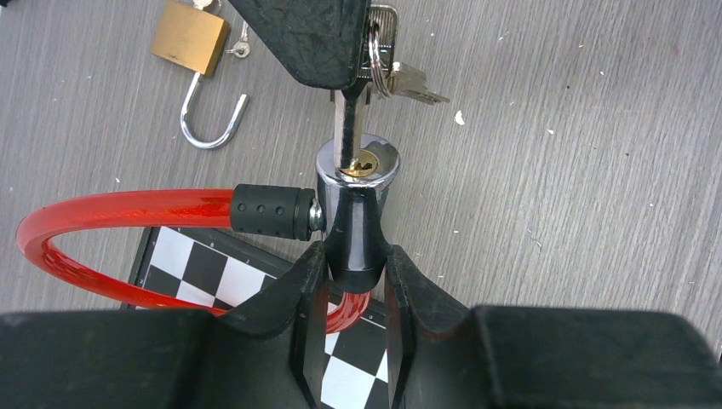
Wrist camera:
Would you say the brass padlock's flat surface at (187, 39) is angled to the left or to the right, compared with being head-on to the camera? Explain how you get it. Normal (right, down, forward): (-0.23, 0.00, -0.97)
Result: Left.
